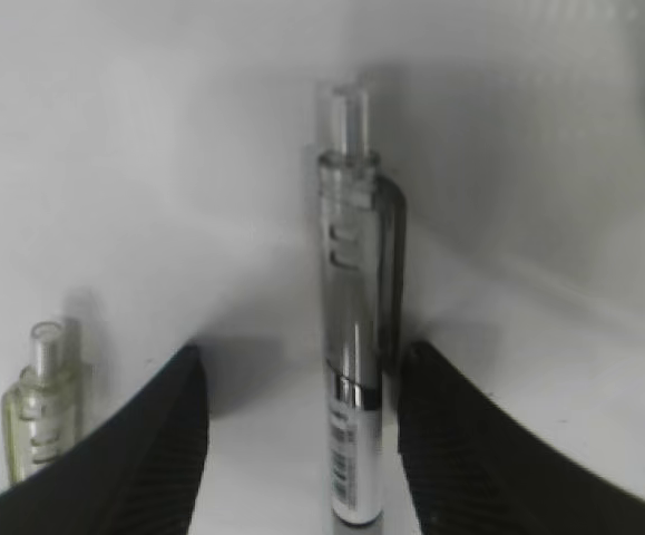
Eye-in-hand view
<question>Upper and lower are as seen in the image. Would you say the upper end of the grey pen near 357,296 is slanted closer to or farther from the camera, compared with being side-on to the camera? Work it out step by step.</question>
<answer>Ends: upper 359,85; lower 357,525
Axis, lower to upper (right, down, forward): (-0.02, -0.92, -0.40)
Result: Closer.</answer>
